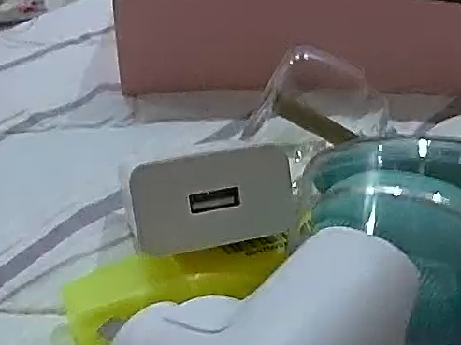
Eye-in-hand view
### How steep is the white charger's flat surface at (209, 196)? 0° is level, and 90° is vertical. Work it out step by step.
Normal (right, down, forward): [0.07, -0.04, -1.00]
Up: [0.00, -0.83, -0.56]
Result: 54 deg

